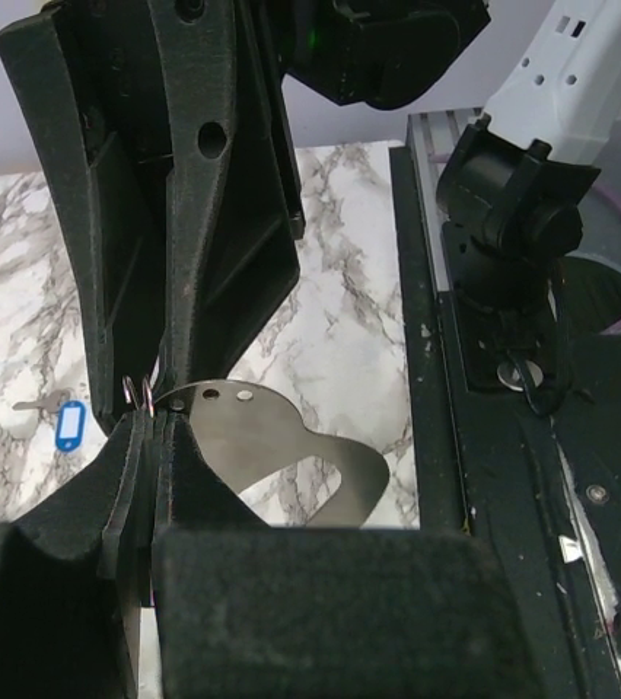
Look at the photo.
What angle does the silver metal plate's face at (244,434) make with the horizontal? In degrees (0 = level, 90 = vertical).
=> 76°
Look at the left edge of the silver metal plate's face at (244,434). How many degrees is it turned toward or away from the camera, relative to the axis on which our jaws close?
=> Away from the camera by 8°
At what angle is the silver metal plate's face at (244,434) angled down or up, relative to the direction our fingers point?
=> Up by 15°
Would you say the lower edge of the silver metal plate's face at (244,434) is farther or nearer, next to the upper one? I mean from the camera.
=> Farther
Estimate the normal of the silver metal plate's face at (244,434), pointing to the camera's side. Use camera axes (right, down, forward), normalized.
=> [0.05, 0.57, -0.82]
